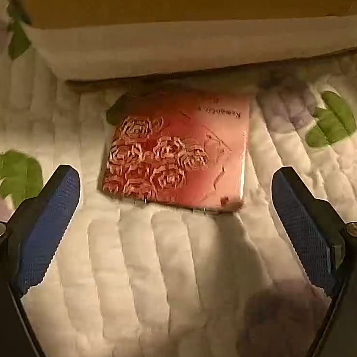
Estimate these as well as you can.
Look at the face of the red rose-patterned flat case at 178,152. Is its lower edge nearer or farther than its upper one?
nearer
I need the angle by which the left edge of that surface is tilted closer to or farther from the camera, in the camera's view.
closer by 3 degrees
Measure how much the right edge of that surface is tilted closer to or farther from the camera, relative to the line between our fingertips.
farther by 1 degree
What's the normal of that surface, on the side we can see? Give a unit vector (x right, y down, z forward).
(0.05, -0.28, -0.96)
